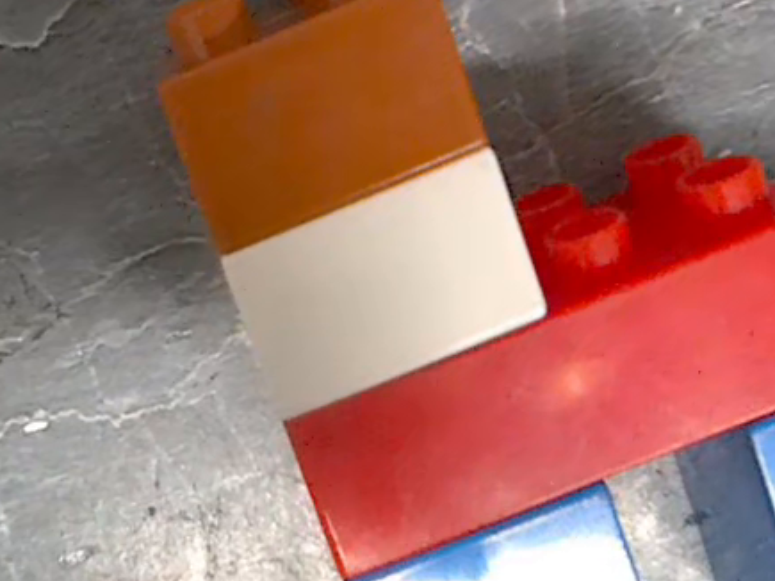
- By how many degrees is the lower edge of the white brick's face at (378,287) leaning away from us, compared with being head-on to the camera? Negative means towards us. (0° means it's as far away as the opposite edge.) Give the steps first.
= Normal (right, down, forward): [0.16, 0.26, -0.95]
Result: 15
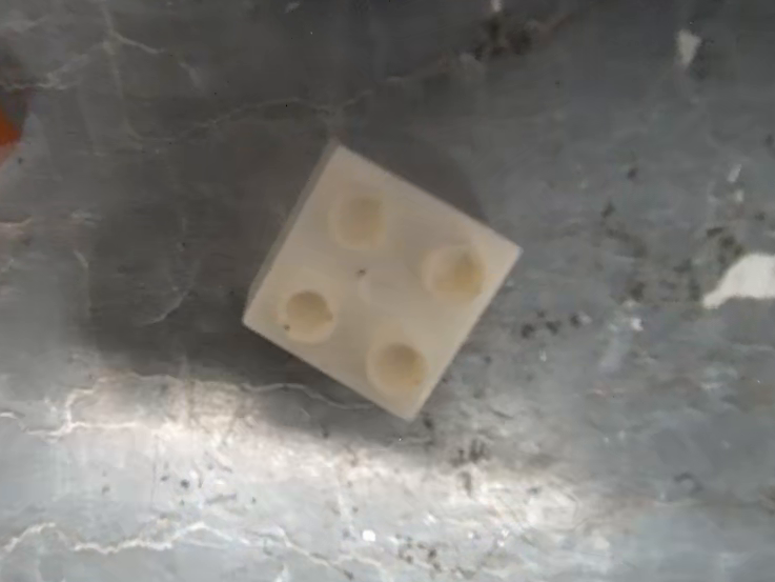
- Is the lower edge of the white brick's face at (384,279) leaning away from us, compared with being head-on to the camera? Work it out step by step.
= Normal (right, down, forward): [0.13, 0.29, -0.95]
Result: Yes
